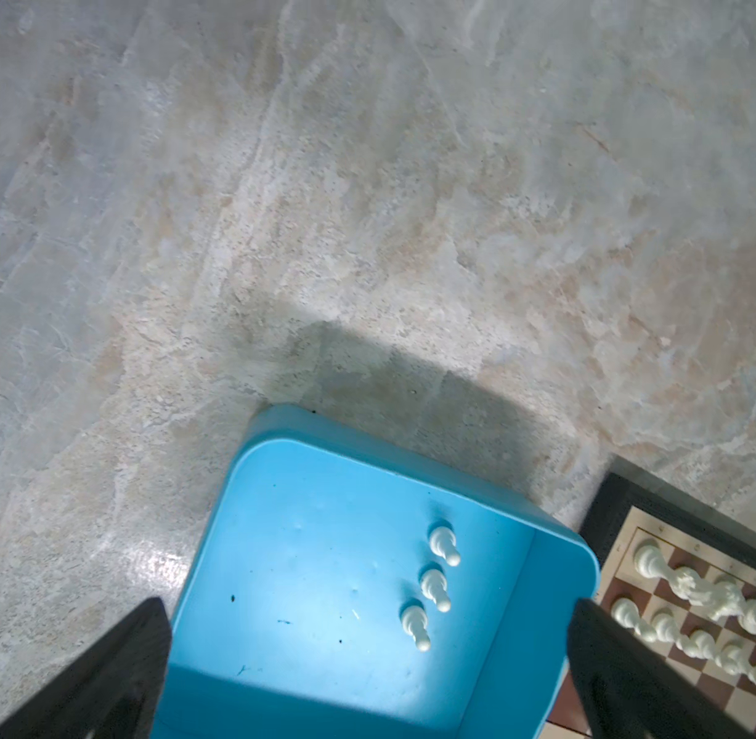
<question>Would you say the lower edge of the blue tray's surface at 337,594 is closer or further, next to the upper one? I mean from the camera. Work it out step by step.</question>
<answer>Normal (right, down, forward): [0.18, 0.08, -0.98]
Result: further</answer>
